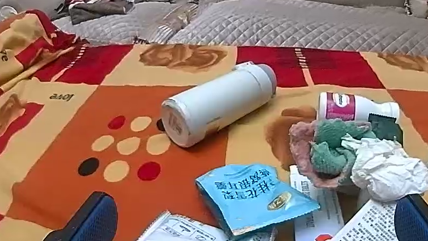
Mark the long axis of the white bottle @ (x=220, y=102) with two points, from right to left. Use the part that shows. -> (x=274, y=73) and (x=166, y=132)
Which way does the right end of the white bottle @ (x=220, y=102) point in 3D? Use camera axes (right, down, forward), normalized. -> [0.72, -0.42, 0.55]
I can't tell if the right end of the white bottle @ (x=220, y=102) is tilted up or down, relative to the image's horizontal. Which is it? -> up
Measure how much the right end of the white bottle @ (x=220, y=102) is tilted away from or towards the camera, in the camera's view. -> away by 37°
